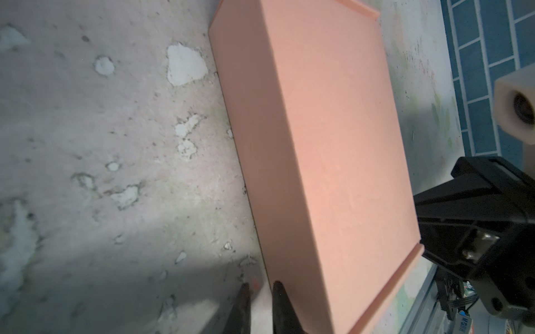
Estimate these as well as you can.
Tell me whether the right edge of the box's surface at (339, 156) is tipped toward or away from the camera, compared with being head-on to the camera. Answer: Away.
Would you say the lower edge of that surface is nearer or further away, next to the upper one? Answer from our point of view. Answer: Nearer.
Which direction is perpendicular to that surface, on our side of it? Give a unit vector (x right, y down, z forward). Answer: x=0.59, y=-0.17, z=-0.79
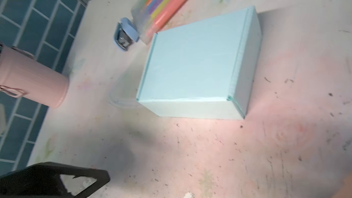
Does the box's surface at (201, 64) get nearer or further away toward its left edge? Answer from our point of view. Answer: Further away.
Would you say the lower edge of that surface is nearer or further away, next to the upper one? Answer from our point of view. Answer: Nearer.
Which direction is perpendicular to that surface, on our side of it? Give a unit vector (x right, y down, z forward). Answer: x=-0.63, y=-0.46, z=-0.63
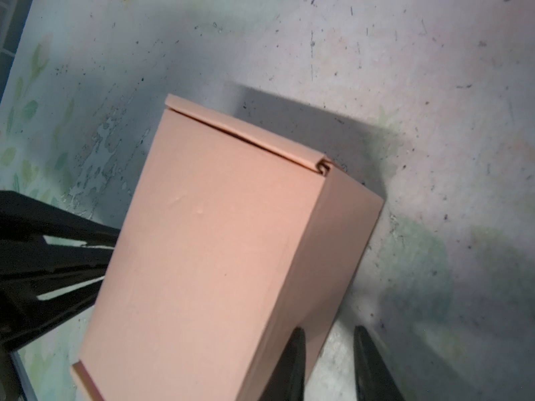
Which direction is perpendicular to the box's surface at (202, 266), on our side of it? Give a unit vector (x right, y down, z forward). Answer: x=-0.62, y=-0.14, z=-0.77
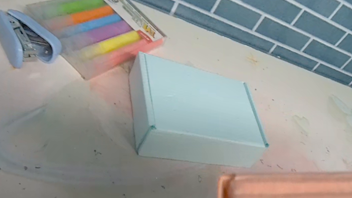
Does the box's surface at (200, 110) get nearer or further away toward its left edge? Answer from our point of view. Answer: Nearer.
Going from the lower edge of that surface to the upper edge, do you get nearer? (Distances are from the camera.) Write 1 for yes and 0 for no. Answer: 0
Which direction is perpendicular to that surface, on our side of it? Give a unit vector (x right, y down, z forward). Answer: x=0.42, y=-0.64, z=-0.64
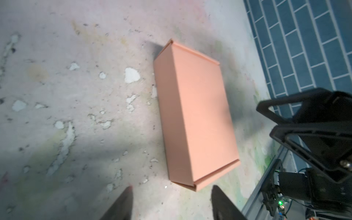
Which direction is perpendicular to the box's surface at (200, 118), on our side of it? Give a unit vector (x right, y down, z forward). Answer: x=0.63, y=-0.25, z=-0.73
